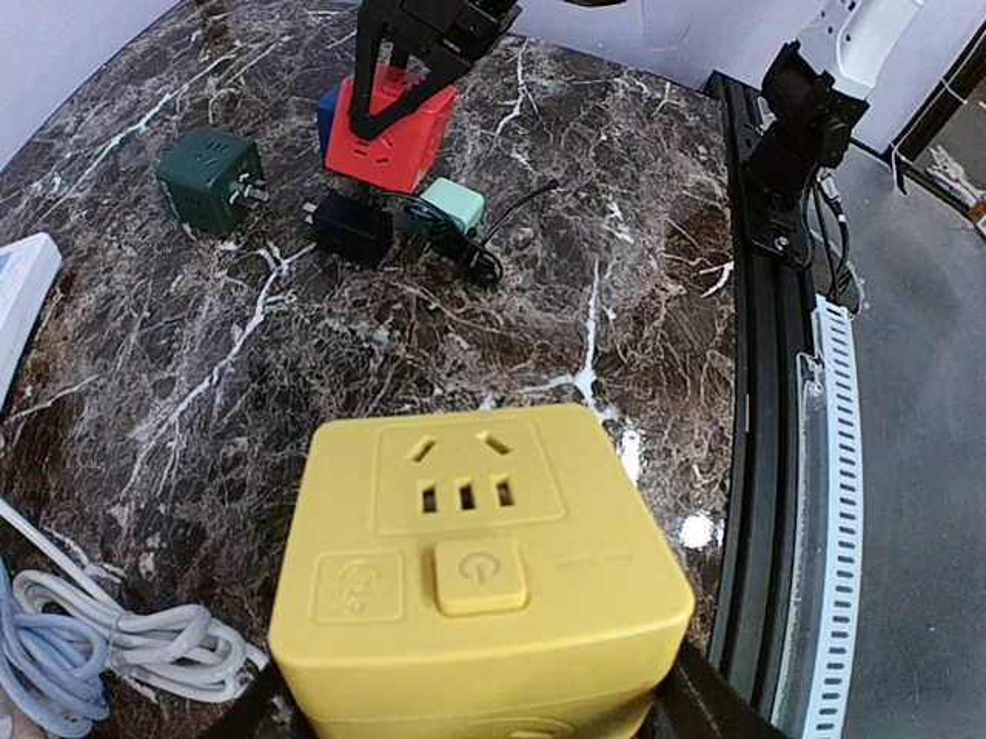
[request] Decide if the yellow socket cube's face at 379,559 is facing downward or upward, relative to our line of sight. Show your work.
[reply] Normal (right, down, forward): x=-0.01, y=-0.88, z=-0.47
Result: Up
